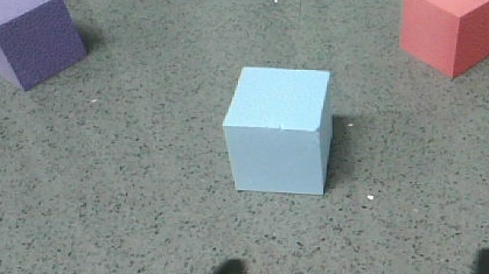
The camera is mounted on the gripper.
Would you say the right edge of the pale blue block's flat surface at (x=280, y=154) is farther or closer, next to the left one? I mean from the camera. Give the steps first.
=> Normal (right, down, forward): x=-0.21, y=0.70, z=-0.69
Result: Closer.
